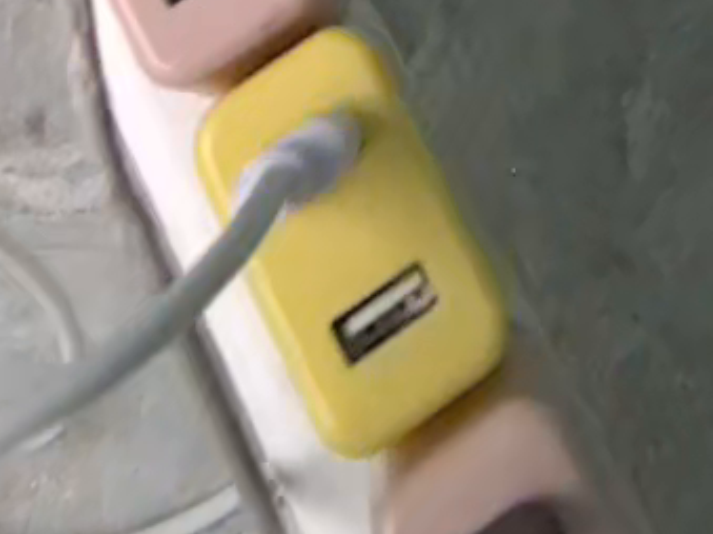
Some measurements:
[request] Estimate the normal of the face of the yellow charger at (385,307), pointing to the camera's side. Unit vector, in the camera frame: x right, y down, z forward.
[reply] x=-0.01, y=-0.09, z=-1.00
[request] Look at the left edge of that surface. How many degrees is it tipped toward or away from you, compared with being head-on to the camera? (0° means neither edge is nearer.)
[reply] 0 degrees
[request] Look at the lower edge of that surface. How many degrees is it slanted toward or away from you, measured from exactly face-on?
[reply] toward by 4 degrees
